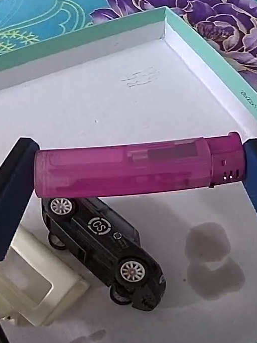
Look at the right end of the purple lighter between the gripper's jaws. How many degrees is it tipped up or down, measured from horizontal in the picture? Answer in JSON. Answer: {"direction": "up", "degrees": 5}
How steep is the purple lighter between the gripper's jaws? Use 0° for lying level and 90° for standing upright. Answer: 1°
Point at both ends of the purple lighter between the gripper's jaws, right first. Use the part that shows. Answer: (x=244, y=155) and (x=33, y=175)
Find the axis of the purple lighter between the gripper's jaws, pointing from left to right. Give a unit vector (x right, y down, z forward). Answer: [1.00, -0.09, -0.01]
